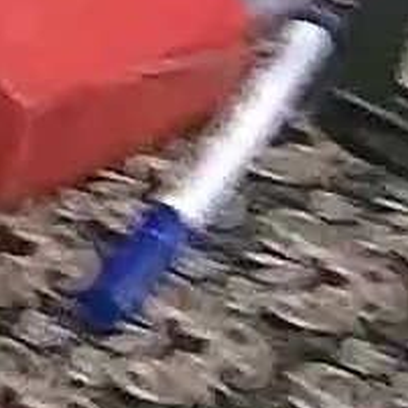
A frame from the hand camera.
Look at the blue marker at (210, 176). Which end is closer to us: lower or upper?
lower
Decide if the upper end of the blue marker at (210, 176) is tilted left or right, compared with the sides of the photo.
right
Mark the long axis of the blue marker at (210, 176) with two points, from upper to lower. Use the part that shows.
(326, 23) and (87, 325)
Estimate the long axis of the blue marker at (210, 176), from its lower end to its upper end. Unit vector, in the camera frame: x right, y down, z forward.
(0.47, -0.57, 0.67)
